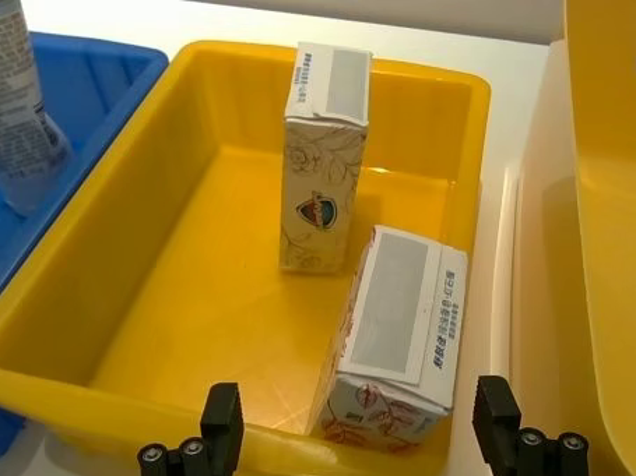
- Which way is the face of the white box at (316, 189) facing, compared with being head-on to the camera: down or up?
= down
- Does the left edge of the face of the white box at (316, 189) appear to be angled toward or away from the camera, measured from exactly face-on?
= away
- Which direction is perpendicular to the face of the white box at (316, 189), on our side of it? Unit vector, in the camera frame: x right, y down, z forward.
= [-0.17, 0.68, -0.72]
